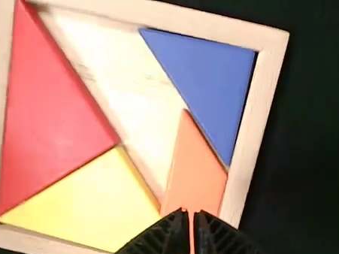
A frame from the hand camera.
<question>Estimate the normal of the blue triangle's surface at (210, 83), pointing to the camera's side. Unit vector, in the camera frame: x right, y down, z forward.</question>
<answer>(-0.17, 0.04, -0.99)</answer>
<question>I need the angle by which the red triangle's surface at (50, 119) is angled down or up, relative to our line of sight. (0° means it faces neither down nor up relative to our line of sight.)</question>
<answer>down by 5°</answer>
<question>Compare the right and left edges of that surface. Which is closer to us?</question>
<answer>the right edge</answer>
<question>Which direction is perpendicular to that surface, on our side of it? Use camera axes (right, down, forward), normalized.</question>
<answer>(-0.18, 0.08, -0.98)</answer>
